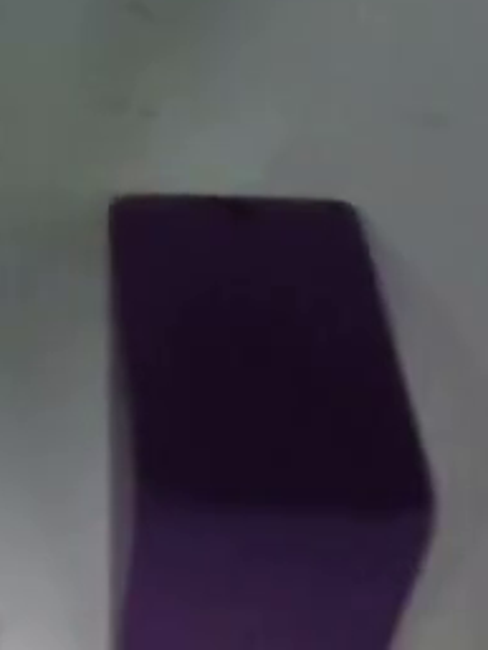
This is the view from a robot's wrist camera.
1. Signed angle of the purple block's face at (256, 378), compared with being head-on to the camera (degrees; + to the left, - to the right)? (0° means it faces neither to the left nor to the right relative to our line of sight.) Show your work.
Normal (right, down, forward): x=0.10, y=-0.70, z=-0.71
Result: -8
